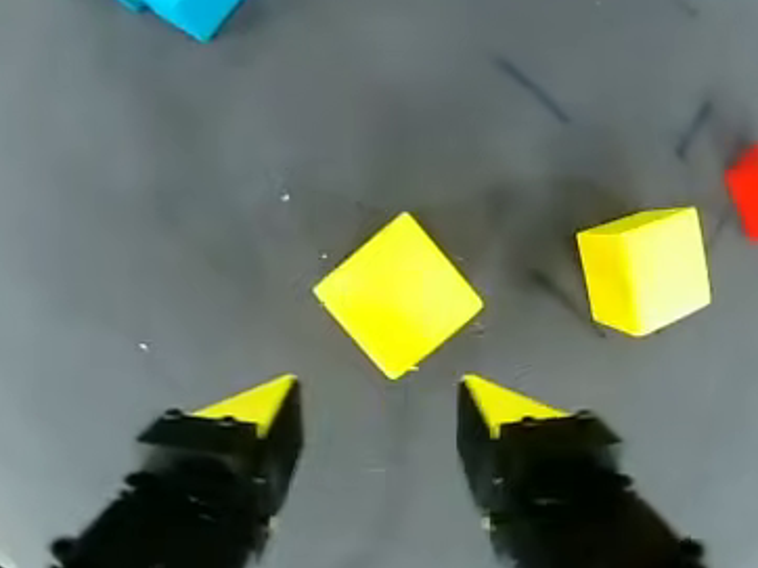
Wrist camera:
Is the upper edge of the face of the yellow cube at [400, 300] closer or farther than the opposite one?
Closer

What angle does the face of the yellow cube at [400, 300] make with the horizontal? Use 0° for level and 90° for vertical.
1 deg

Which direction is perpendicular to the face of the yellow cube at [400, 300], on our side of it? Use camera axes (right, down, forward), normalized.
x=0.00, y=0.11, z=-0.99

